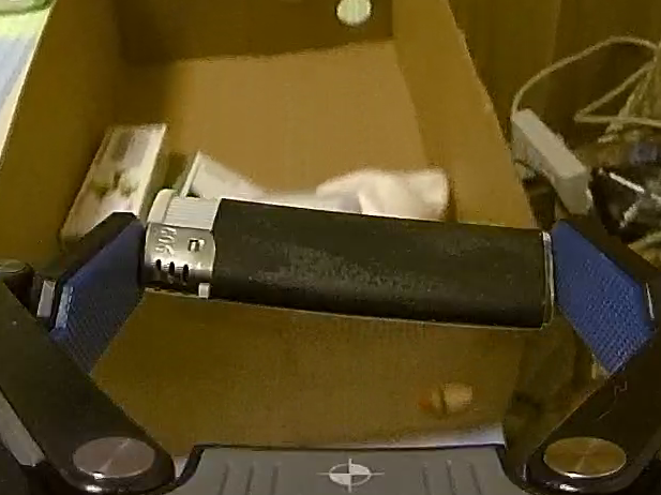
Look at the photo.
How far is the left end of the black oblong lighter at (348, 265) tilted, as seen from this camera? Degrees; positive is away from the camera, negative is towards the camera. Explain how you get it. Ends: left (145, 239); right (552, 281)
Axis, right to left (right, down, forward): [-0.99, -0.11, 0.01]
Result: -1
